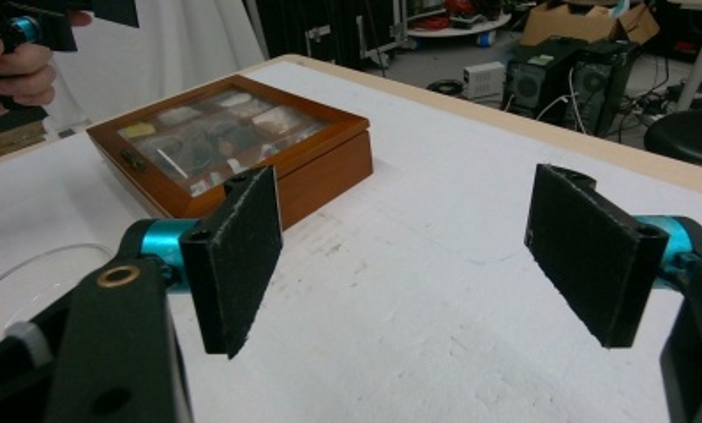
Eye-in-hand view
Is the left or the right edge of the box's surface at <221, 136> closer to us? right
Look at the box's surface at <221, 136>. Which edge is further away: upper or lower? upper
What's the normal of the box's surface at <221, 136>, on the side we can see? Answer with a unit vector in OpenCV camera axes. x=-0.12, y=-0.76, z=-0.64
